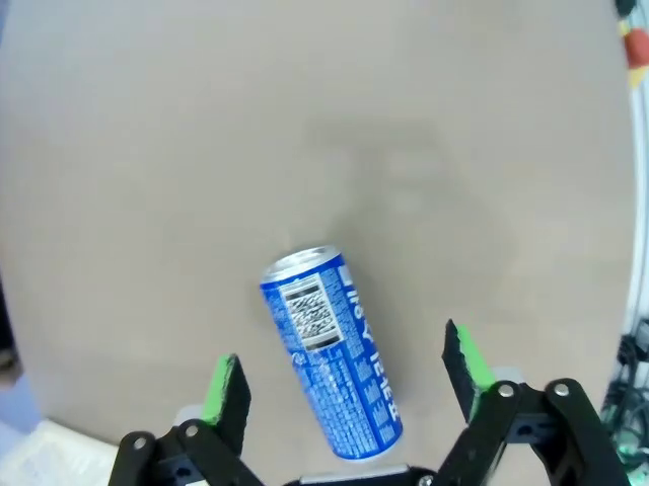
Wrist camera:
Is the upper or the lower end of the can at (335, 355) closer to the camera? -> Upper.
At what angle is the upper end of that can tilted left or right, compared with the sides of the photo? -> Left by 21°.
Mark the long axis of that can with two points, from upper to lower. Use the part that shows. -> (297, 252) and (374, 457)
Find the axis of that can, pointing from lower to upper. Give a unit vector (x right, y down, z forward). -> [-0.33, -0.94, -0.08]
